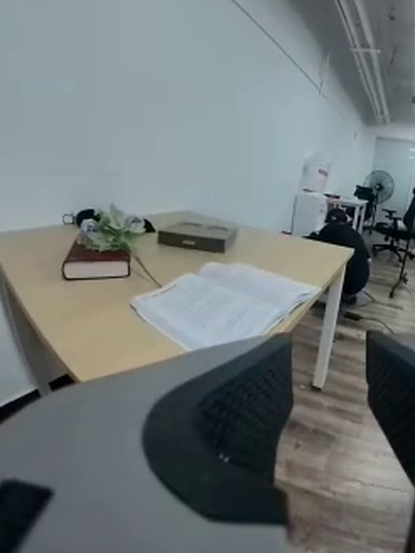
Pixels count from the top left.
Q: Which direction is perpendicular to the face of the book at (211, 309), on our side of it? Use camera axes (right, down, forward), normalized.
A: x=-0.05, y=-0.89, z=-0.45
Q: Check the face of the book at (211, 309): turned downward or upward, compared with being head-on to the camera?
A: up
